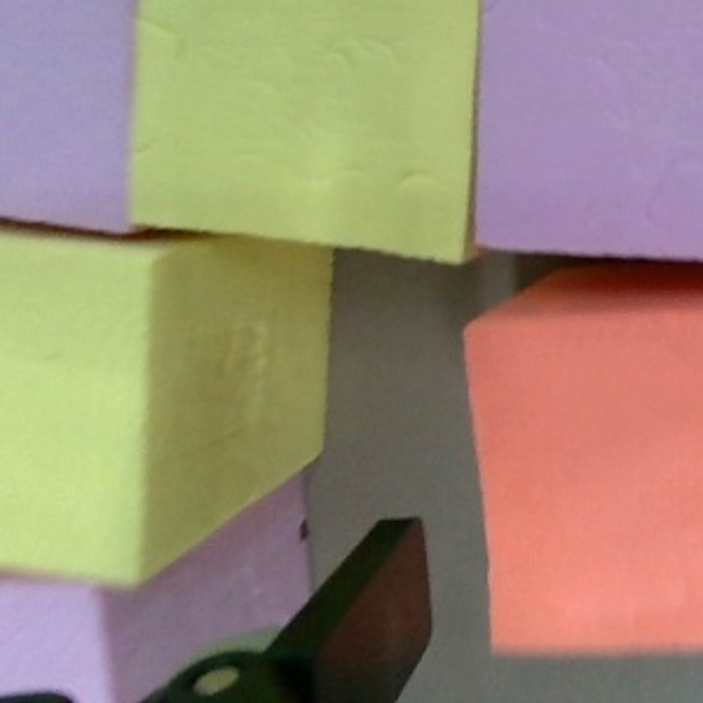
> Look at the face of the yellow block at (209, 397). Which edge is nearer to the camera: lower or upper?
upper
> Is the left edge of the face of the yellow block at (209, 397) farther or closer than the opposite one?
closer
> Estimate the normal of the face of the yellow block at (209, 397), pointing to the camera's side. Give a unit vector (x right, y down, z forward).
(0.89, 0.13, -0.44)
